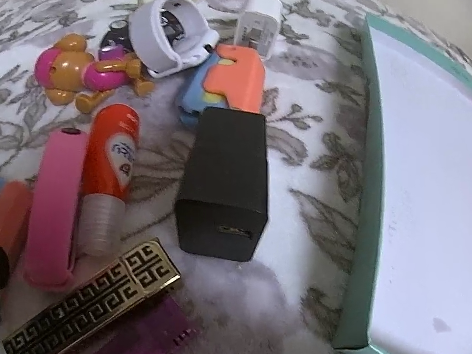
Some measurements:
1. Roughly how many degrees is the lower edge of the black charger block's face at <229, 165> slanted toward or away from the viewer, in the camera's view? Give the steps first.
Normal (right, down, forward): (0.15, -0.63, -0.77)
Result: 41 degrees toward the viewer.
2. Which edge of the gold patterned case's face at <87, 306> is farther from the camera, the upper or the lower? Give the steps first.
Normal (right, down, forward): (0.10, -0.56, -0.82)
Result: The upper edge.
